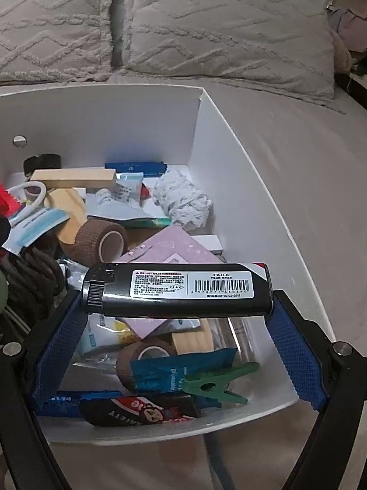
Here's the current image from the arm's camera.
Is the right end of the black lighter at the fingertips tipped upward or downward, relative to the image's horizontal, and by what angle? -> 0 degrees.
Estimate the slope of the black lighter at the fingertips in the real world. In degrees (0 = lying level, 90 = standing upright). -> 10 degrees.
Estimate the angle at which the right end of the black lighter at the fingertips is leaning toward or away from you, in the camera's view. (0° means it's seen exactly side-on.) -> Toward by 2 degrees.
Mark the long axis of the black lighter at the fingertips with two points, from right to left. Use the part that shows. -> (273, 289) and (80, 289)
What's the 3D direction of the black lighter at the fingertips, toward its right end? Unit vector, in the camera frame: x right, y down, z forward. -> [1.00, 0.00, -0.01]
